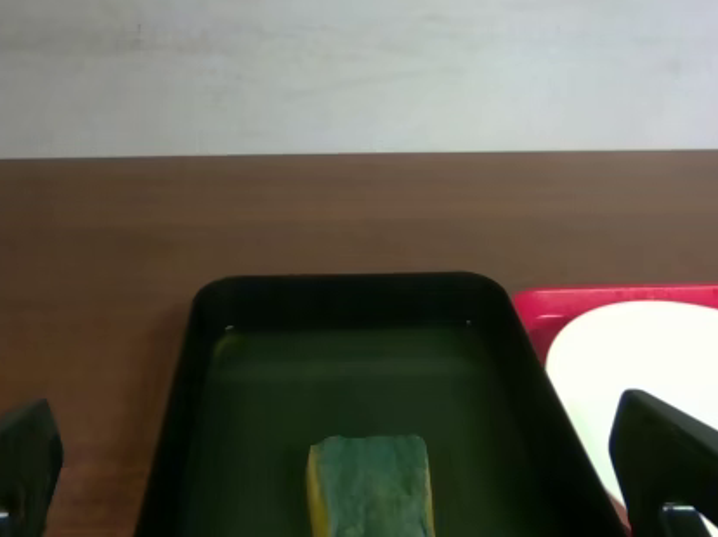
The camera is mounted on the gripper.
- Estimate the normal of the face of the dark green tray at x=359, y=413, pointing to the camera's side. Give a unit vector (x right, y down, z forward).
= (0.03, -0.82, -0.57)
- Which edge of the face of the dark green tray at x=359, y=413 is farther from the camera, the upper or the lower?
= Upper.
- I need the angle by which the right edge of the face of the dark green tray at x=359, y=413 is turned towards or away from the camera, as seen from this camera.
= 3° away.
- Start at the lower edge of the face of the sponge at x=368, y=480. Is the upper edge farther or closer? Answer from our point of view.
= Farther.
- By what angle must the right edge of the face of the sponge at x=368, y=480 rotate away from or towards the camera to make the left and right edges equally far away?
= Turn it 4° towards the camera.
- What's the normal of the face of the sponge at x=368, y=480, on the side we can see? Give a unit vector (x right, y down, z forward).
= (0.04, -0.80, -0.59)
